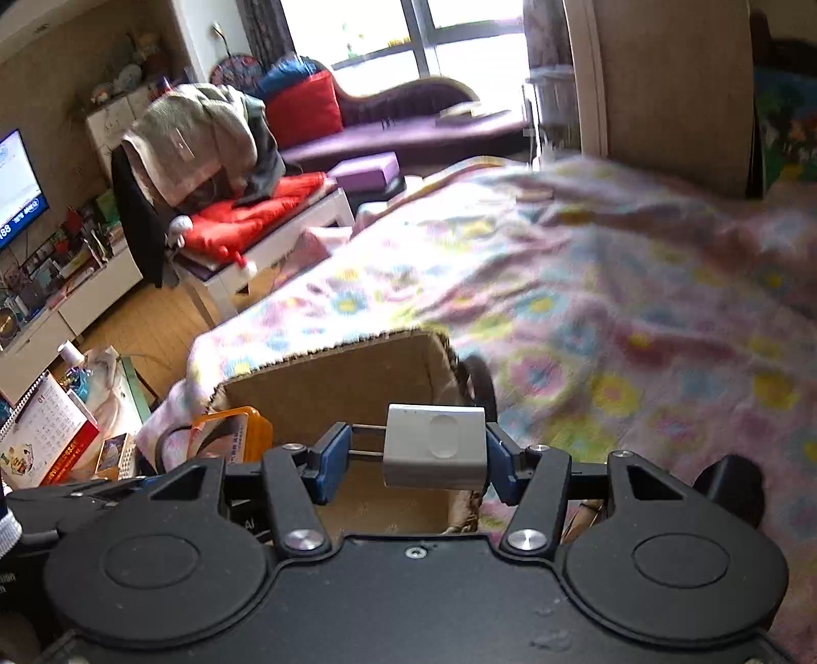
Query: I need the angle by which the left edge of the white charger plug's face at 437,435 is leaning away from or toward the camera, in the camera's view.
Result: 2° away from the camera.
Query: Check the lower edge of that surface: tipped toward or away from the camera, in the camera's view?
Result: Toward the camera.
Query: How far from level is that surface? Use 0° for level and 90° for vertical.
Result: 12°.
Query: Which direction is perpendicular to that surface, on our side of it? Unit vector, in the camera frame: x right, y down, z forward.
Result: [-0.09, -0.66, -0.75]
